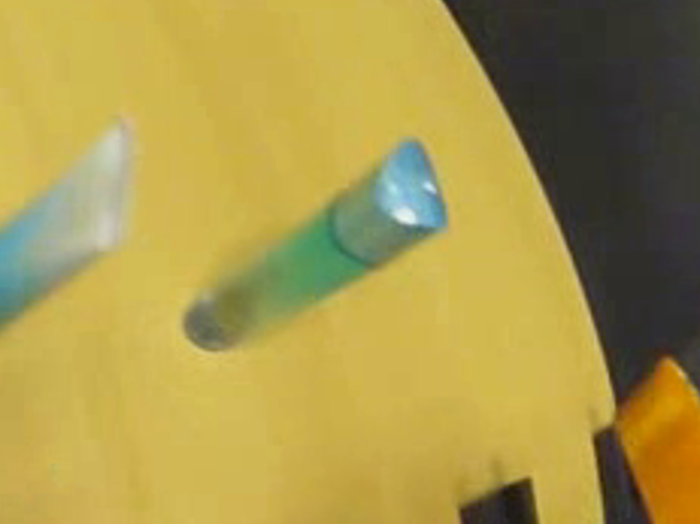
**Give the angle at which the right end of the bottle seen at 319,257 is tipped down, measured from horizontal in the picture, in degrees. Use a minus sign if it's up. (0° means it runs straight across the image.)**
-33

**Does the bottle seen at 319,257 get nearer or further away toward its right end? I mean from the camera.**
nearer

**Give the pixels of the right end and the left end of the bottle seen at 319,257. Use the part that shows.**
442,171 and 189,337

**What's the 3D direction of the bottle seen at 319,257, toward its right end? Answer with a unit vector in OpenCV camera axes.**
[0.65, -0.41, -0.64]

